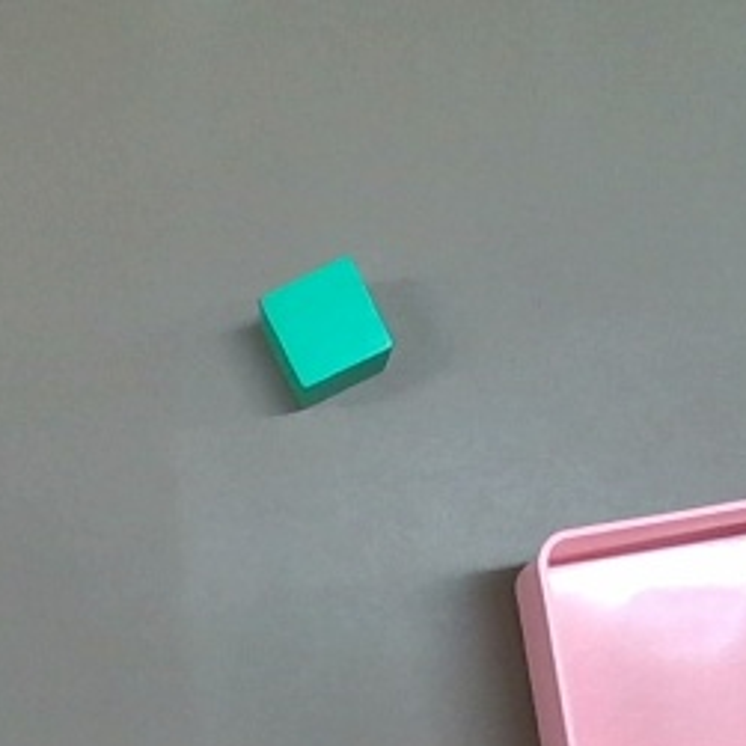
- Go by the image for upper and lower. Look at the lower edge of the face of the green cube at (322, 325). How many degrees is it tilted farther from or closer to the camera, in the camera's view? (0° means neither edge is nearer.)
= closer to the camera by 13°
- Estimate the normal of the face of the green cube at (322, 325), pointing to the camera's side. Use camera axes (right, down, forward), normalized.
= (0.07, -0.19, -0.98)
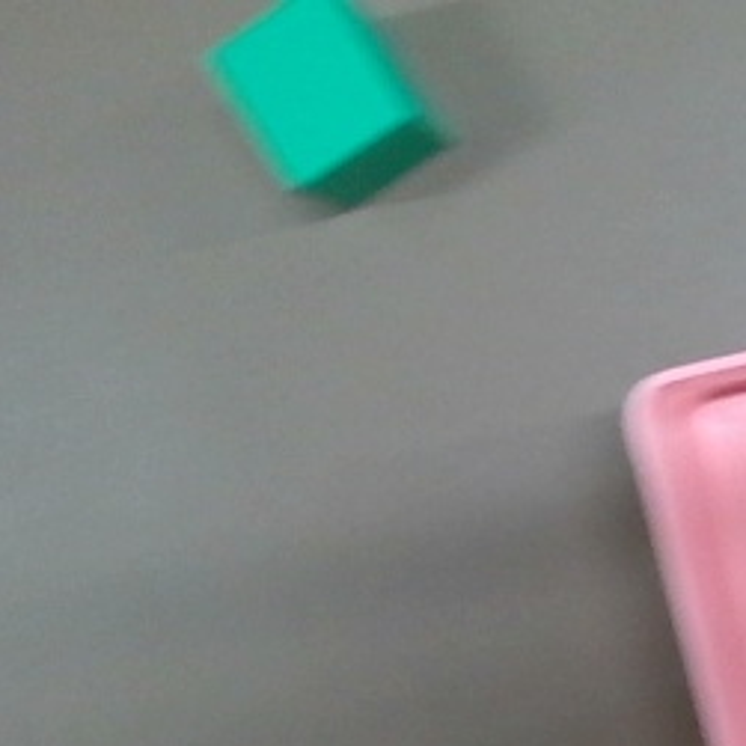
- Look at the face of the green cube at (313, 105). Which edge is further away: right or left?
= the left edge
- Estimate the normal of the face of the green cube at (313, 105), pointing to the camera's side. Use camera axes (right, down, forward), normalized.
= (-0.37, 0.04, -0.93)
